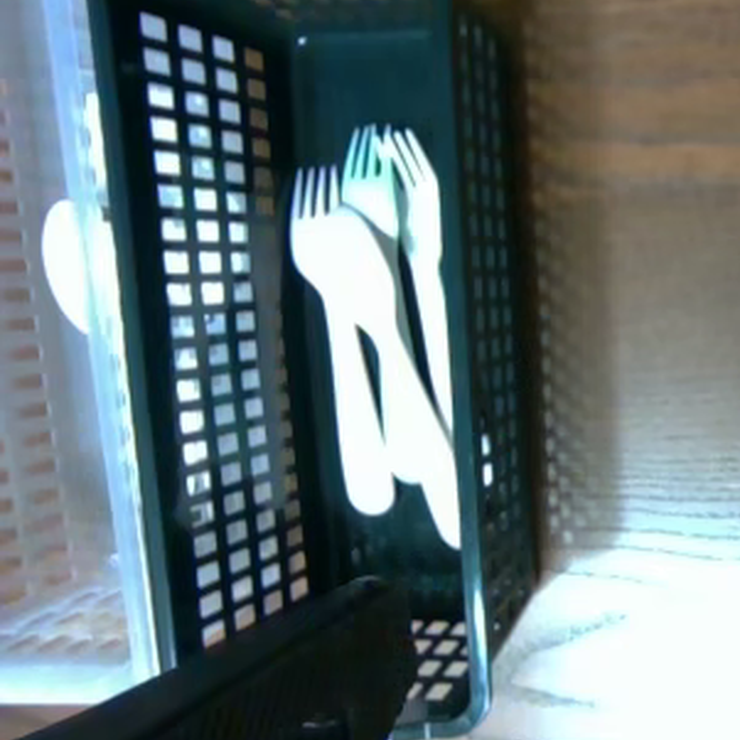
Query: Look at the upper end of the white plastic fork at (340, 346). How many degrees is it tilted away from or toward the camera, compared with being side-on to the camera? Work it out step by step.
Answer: Ends: upper (299, 171); lower (380, 513)
Axis, lower to upper (right, down, forward): x=-0.21, y=-0.97, z=-0.11
Result: toward by 5°
